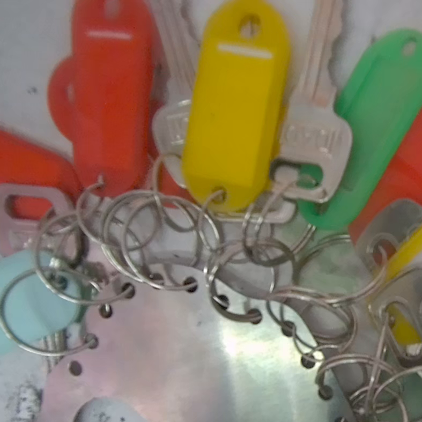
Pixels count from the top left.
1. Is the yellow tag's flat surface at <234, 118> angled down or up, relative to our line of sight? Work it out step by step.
Normal (right, down, forward): [-0.47, -0.19, -0.86]
Result: up
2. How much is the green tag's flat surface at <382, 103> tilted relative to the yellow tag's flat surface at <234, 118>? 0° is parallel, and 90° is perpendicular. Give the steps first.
Normal (right, down, forward): [-0.70, -0.29, -0.65]
Other normal: [-0.47, -0.19, -0.86]
Result: 19°
